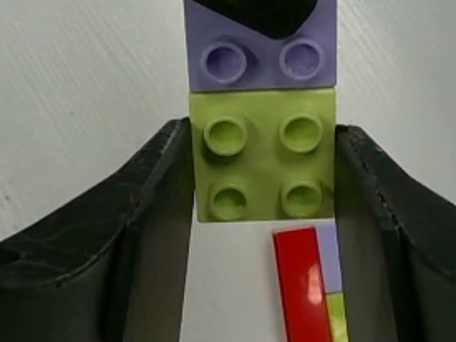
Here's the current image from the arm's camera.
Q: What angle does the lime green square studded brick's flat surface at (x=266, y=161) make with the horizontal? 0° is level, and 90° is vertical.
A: 31 degrees
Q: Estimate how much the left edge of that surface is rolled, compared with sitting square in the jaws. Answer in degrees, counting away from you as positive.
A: -3
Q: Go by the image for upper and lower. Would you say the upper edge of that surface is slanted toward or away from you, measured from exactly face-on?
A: Toward me
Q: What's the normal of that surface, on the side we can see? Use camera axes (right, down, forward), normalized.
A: [-0.02, 0.49, -0.87]
